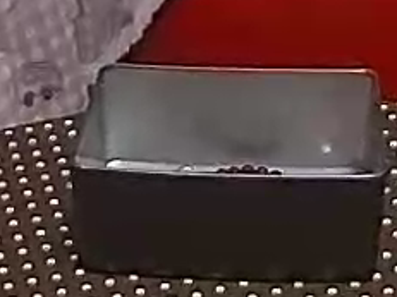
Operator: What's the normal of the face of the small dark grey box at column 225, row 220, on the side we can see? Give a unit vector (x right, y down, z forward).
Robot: (-0.08, 0.59, -0.80)
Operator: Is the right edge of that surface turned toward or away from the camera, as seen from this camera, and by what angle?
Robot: 4 degrees toward.
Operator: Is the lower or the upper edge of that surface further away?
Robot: Lower.
